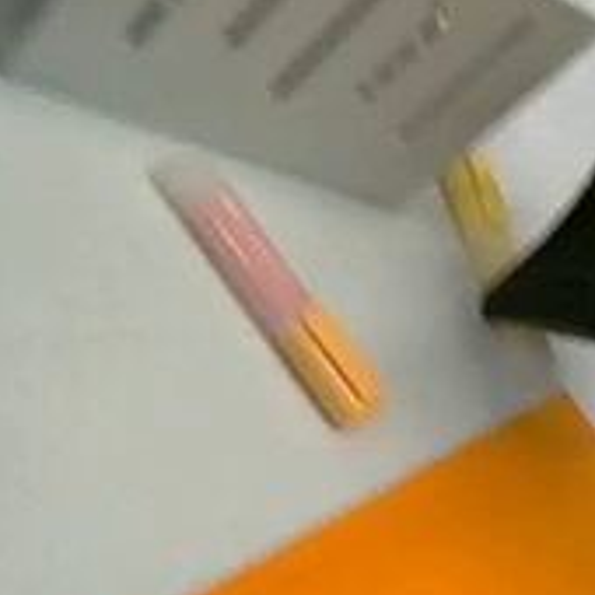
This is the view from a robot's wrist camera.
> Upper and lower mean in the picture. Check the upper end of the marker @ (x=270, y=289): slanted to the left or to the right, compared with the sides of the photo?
left
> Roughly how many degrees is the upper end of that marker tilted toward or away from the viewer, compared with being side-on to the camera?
away by 13°
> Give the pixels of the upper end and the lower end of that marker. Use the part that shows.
(x=168, y=156) and (x=368, y=418)
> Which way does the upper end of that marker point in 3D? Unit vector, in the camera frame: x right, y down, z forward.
[-0.60, -0.78, 0.20]
